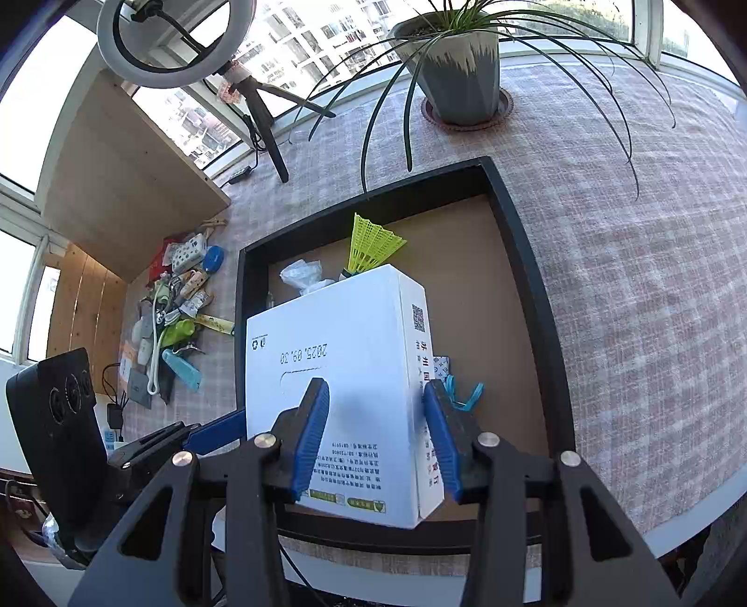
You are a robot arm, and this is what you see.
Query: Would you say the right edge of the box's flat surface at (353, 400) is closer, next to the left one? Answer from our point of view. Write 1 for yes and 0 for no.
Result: 1
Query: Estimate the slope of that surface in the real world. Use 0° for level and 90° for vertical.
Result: 10°
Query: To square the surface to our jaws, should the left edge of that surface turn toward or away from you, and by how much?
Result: turn it toward me by 32°
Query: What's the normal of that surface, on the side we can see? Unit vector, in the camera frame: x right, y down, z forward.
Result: (-0.53, -0.31, -0.79)
